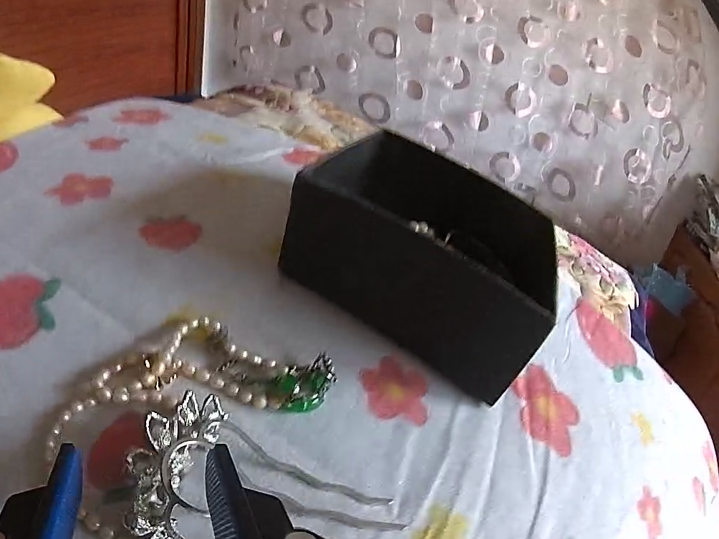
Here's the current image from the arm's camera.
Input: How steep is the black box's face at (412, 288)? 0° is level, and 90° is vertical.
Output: 89 degrees
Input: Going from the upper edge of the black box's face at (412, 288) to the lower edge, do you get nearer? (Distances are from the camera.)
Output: No
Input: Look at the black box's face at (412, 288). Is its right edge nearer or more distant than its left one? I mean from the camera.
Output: Nearer
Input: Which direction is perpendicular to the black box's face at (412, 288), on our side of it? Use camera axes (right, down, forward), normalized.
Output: [-0.40, 0.42, -0.81]
